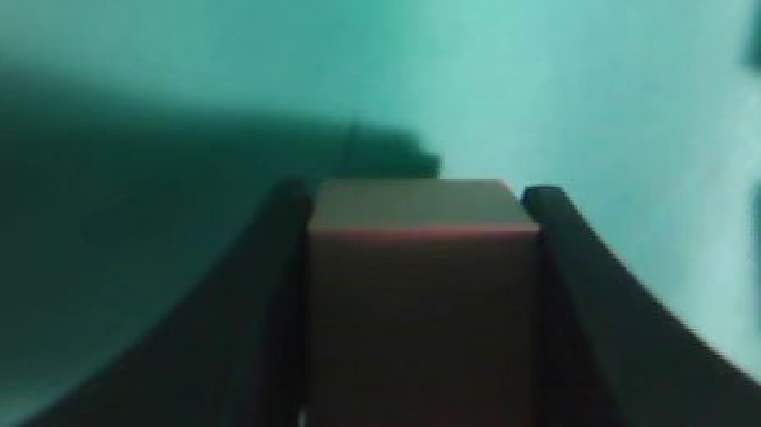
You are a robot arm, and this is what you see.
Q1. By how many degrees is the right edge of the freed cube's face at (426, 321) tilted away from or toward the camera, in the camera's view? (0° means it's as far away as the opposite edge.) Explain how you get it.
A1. Normal (right, down, forward): x=0.02, y=0.30, z=-0.95
Result: away from the camera by 5°

